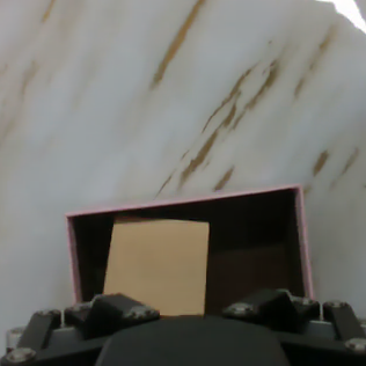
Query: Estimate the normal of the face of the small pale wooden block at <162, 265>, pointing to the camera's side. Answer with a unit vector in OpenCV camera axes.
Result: (0.01, -0.30, -0.95)
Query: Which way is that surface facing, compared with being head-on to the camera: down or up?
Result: up
